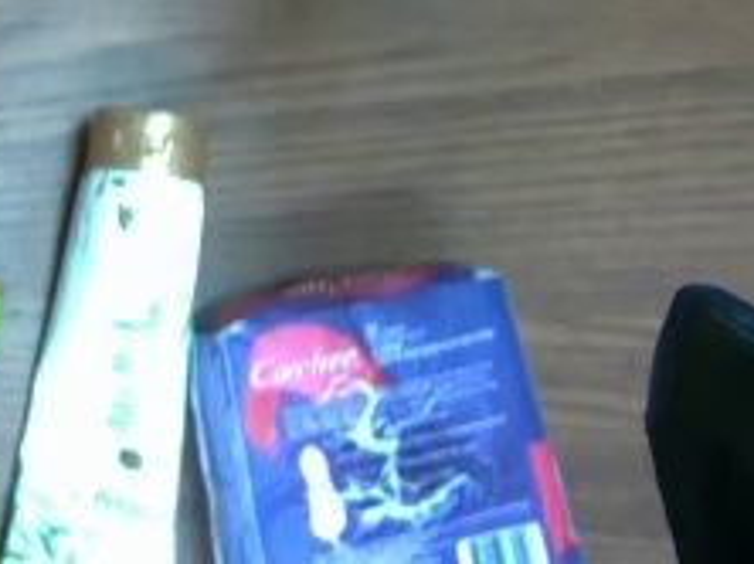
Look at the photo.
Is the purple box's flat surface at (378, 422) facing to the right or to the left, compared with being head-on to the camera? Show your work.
Normal (right, down, forward): (0.37, -0.09, -0.92)
Result: Right
